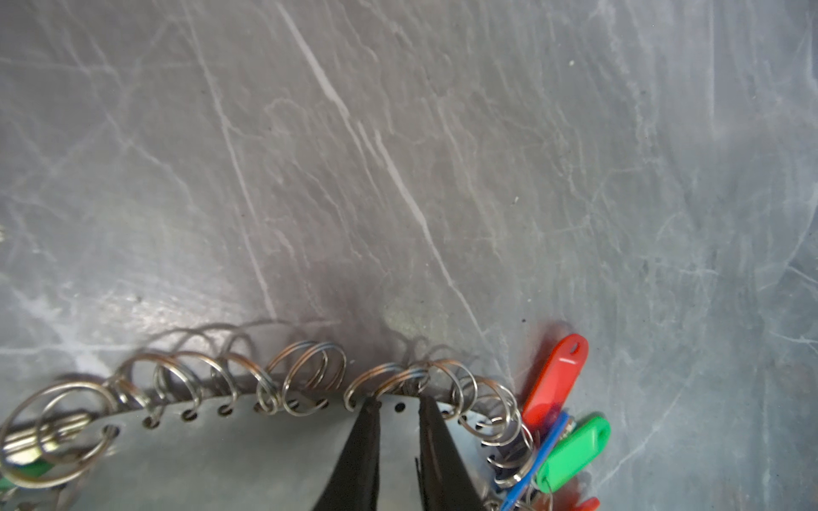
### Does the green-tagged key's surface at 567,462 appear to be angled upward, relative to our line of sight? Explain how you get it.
Normal (right, down, forward): [0.39, 0.21, -0.90]
Result: No

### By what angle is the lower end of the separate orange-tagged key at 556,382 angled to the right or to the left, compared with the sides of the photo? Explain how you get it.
Ends: lower 531,430; upper 580,335
Result: Left by 28 deg

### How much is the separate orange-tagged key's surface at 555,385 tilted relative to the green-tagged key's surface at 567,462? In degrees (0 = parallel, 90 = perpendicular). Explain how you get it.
Normal (right, down, forward): [0.30, 0.21, -0.93]
Other normal: [0.39, 0.21, -0.90]
Result: 5 deg

